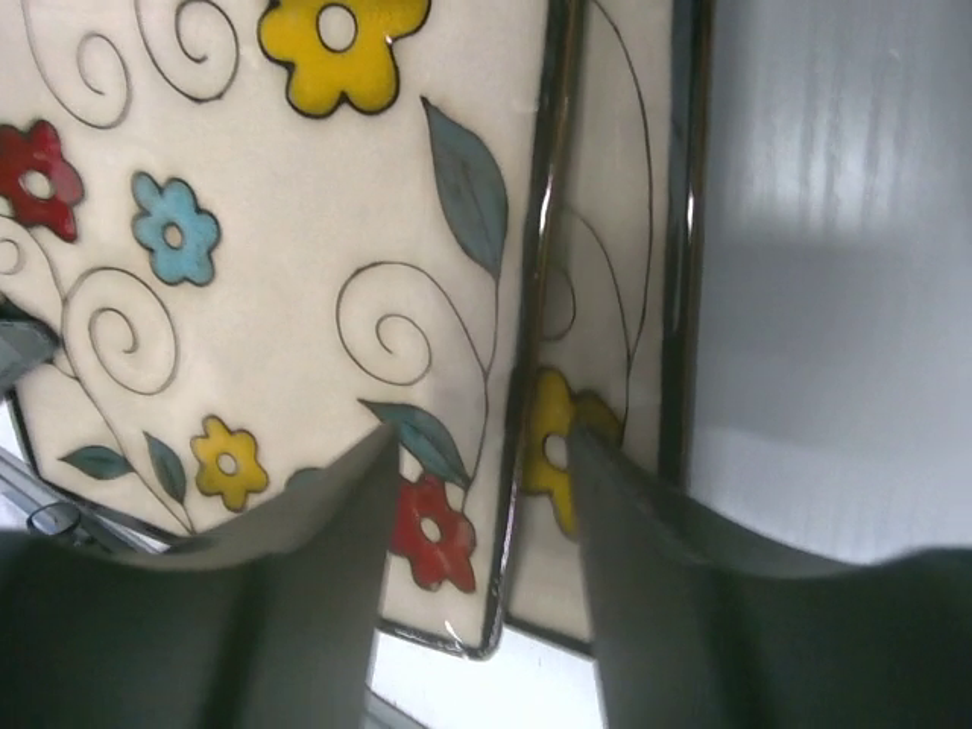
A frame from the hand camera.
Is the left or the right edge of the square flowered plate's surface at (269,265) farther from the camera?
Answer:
left
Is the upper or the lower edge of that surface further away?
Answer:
lower
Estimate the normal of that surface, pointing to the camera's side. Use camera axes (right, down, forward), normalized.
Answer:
(-0.38, 0.30, -0.88)
